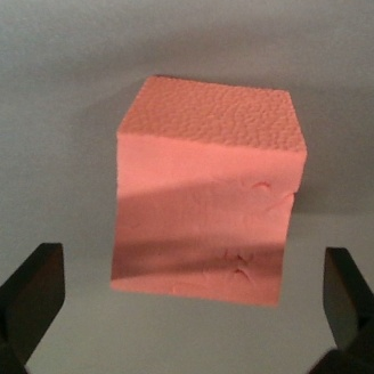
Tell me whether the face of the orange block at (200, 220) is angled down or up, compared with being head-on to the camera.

Down.

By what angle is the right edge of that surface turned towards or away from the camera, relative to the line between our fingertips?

3 deg towards.

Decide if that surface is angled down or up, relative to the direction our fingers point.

Down.

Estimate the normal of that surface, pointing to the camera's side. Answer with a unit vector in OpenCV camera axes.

x=-0.13, y=0.52, z=-0.85

